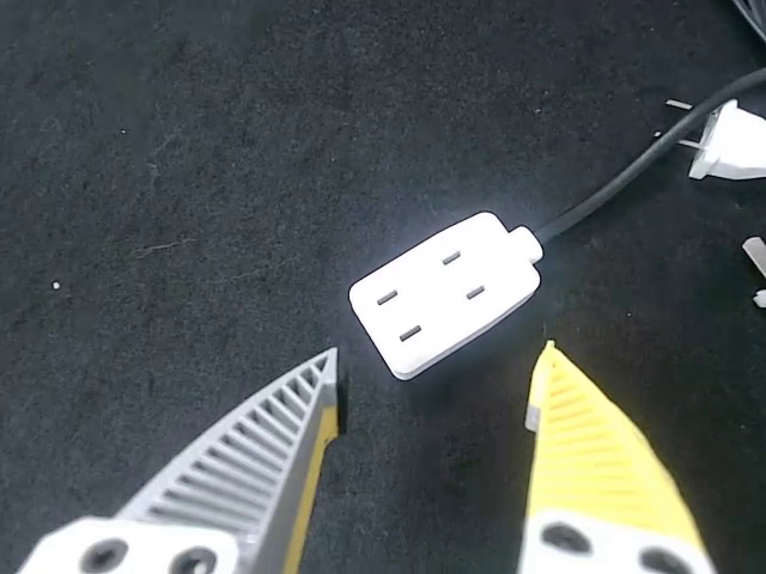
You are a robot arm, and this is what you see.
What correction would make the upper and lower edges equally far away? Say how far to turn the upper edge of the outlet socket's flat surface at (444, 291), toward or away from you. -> Turn it toward me by 13 deg.
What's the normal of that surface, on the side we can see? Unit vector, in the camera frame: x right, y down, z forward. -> (-0.07, -0.23, -0.97)
